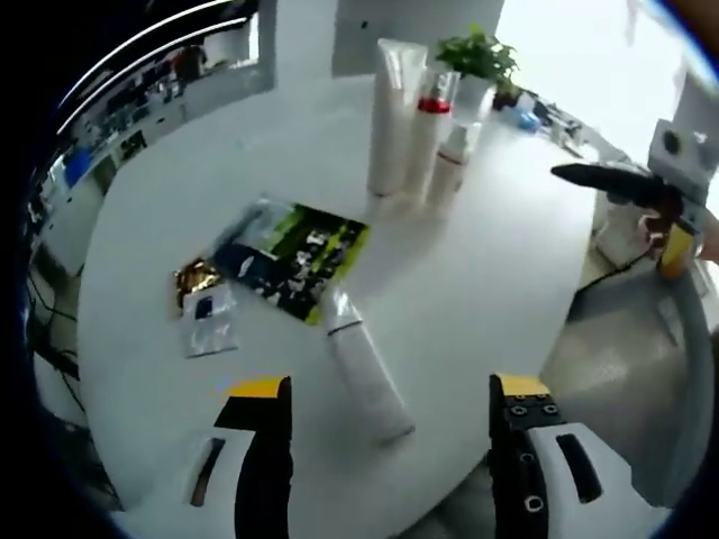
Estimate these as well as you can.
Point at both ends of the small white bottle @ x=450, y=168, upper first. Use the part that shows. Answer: x=465, y=123 and x=434, y=213
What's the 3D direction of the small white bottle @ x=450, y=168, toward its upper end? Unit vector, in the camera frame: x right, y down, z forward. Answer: [0.08, -0.64, -0.77]
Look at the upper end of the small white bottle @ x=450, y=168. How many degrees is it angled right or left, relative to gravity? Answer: right by 1°
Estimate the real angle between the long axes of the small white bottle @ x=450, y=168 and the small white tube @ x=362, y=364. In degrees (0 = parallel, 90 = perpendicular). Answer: 87°
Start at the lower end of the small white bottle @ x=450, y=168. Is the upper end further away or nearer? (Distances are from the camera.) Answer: nearer
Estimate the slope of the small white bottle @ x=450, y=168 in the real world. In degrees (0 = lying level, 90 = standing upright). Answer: 84°
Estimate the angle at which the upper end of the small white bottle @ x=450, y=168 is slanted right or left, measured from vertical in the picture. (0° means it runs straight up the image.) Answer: right by 19°
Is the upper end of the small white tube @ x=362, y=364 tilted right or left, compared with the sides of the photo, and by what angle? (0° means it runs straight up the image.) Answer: left by 24°
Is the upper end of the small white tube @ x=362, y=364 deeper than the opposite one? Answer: yes
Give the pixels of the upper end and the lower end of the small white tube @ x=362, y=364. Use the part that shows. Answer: x=330, y=288 and x=397, y=438
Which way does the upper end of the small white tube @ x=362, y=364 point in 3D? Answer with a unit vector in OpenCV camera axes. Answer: [-0.37, -0.76, 0.53]
